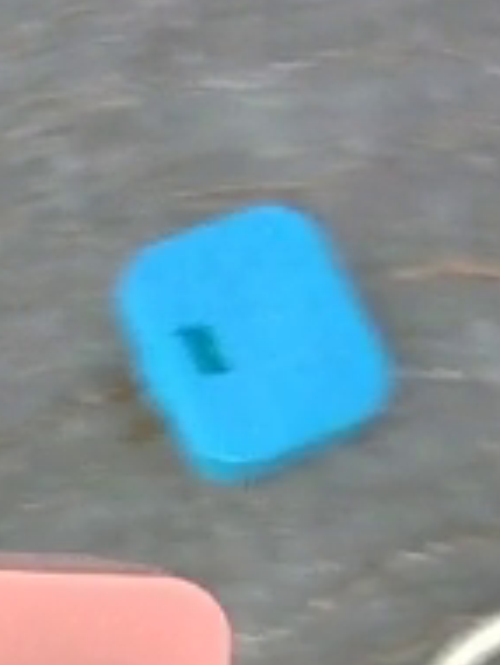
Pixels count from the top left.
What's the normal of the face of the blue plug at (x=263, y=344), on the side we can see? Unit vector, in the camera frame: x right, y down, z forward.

x=0.14, y=-0.40, z=-0.91

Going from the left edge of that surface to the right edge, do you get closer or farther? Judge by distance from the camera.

Farther.

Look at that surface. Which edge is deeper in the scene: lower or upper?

The upper edge.

